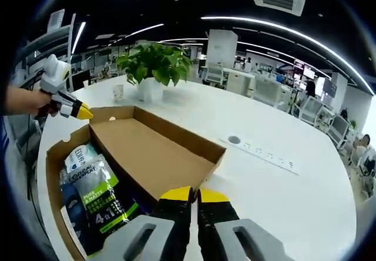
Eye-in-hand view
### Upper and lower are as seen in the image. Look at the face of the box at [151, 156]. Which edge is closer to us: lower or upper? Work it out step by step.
Normal (right, down, forward): (0.20, -0.91, -0.36)
Result: Lower

